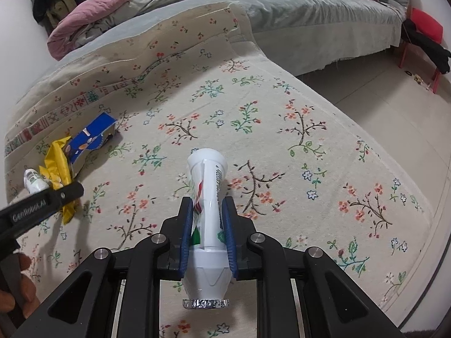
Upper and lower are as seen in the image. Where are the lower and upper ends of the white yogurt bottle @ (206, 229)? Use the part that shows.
(208, 309) and (205, 148)

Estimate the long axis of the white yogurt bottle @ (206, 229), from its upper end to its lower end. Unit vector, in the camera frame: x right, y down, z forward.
(0.09, 0.67, -0.74)

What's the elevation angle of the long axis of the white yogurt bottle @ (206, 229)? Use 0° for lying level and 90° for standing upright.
15°.

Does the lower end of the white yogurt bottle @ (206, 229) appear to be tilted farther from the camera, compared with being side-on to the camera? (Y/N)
N

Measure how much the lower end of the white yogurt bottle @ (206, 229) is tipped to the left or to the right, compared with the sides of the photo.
1° right.

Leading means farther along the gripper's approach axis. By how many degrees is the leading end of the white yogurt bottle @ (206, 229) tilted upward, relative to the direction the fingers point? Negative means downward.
23

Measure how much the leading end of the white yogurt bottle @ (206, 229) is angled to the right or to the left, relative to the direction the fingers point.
1° left.

